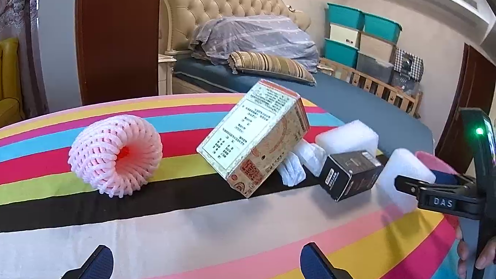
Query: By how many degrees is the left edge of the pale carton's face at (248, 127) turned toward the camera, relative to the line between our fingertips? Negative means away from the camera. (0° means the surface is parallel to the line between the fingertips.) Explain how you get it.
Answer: Normal (right, down, forward): [-0.40, -0.49, -0.77]
Line between the fingertips: [0.98, 0.03, 0.19]
Result: -34
